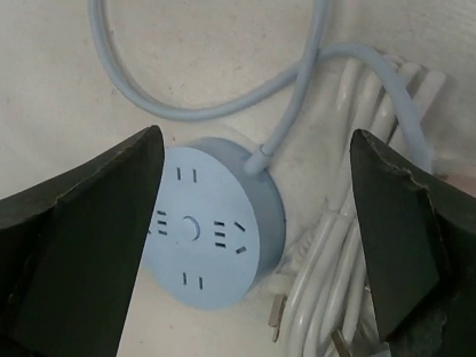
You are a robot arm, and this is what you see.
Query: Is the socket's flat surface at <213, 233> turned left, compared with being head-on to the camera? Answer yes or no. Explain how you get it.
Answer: Normal (right, down, forward): (-0.55, 0.23, -0.80)
Result: yes
